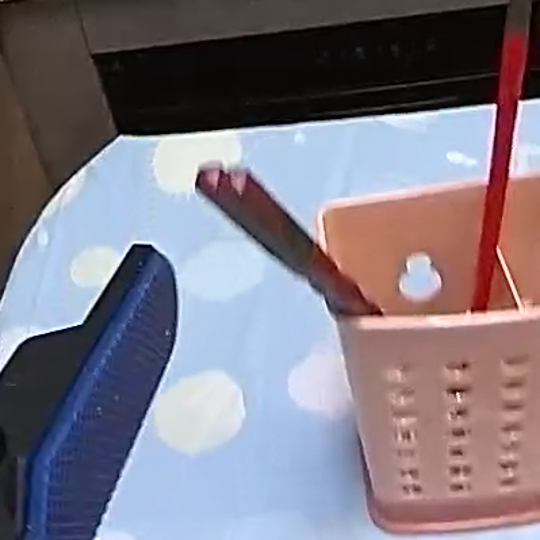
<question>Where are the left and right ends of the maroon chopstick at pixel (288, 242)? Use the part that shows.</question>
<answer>(206, 162) and (372, 320)</answer>
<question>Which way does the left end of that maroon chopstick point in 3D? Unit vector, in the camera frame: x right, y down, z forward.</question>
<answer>x=-0.47, y=-0.41, z=-0.78</answer>
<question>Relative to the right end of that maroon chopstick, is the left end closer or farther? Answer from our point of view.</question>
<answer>closer</answer>
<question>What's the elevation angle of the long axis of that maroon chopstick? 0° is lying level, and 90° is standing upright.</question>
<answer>66 deg</answer>
